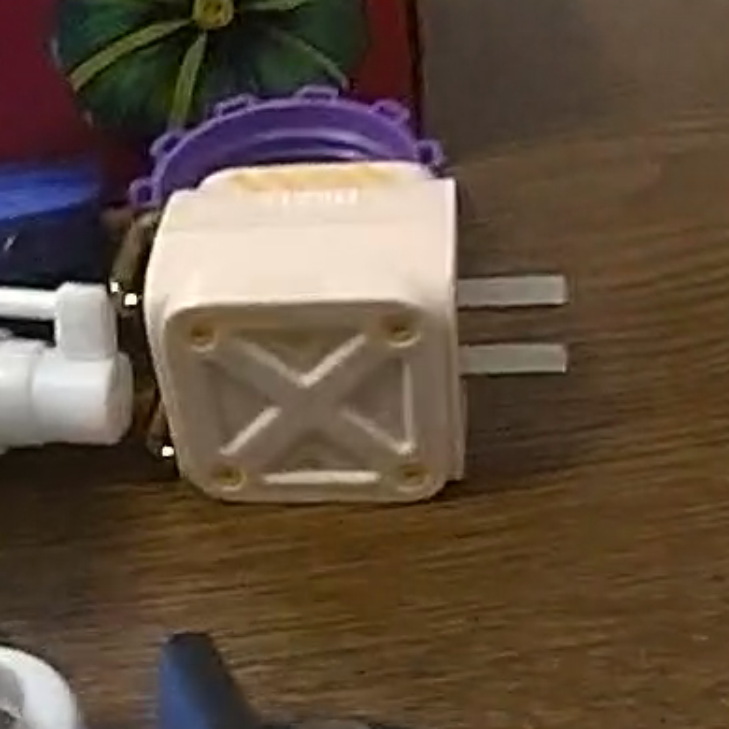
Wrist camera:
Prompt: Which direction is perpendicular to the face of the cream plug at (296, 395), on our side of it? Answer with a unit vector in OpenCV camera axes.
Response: x=-0.04, y=0.62, z=-0.79

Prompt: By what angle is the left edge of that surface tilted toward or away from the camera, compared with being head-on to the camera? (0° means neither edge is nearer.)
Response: 6 deg away from the camera

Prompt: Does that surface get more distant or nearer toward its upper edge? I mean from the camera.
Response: nearer

